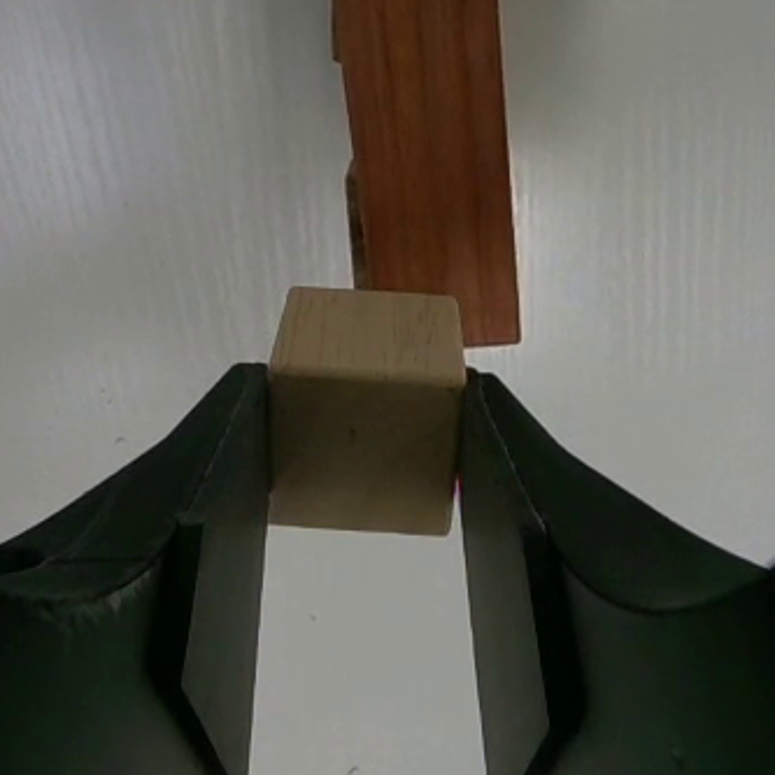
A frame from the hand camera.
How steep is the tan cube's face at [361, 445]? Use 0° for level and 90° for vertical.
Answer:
4°.
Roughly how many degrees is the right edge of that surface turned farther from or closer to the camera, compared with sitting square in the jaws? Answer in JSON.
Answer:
{"direction": "closer", "degrees": 2}
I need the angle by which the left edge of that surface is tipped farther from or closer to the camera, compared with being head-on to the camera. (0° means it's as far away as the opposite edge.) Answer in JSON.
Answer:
{"direction": "farther", "degrees": 3}
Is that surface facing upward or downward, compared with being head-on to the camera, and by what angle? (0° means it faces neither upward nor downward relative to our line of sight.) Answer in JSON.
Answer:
{"direction": "down", "degrees": 36}
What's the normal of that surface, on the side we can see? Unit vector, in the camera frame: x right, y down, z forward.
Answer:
[-0.01, 0.54, -0.84]
